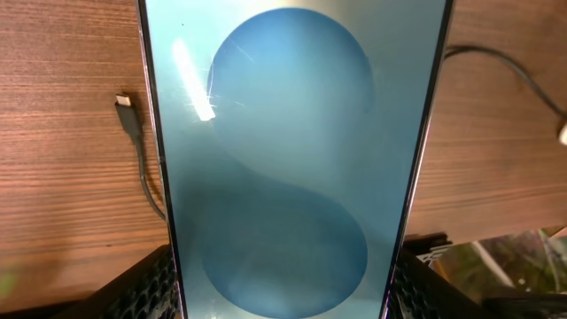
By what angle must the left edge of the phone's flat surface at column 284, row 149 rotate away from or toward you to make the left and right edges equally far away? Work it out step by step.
Normal (right, down, forward): x=-0.01, y=0.36, z=-0.93
Result: 0 degrees

